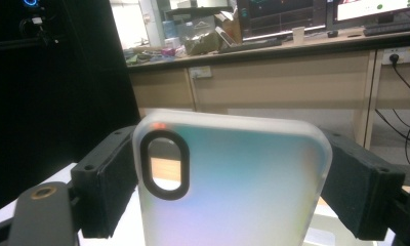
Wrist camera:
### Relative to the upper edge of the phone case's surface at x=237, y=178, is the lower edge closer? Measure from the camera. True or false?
False.

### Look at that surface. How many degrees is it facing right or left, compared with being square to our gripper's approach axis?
Left by 5 degrees.

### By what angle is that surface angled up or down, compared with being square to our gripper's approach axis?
Down by 4 degrees.

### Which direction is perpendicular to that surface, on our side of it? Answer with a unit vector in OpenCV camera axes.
x=-0.07, y=0.37, z=-0.93

